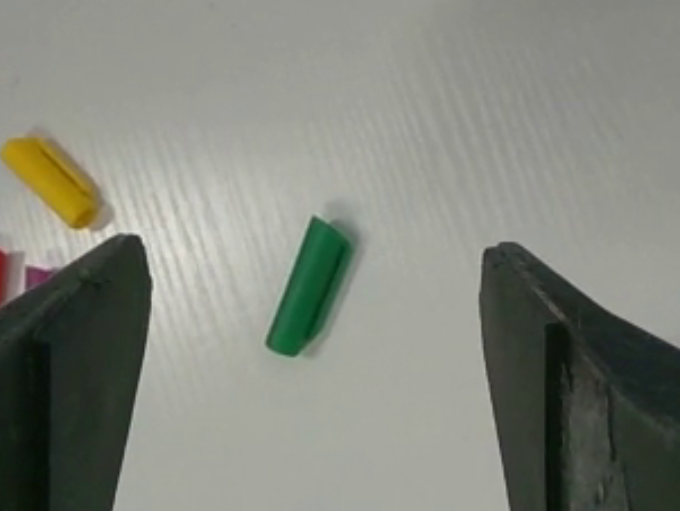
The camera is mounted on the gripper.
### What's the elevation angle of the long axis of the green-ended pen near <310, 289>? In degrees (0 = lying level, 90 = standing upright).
1°

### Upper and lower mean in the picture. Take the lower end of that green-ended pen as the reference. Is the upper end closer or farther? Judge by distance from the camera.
closer

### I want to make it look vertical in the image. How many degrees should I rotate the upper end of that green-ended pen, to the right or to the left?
turn it 24° left

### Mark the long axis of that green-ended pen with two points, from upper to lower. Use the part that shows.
<338, 227> and <282, 353>

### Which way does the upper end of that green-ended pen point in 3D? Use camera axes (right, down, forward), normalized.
x=0.40, y=-0.91, z=-0.11

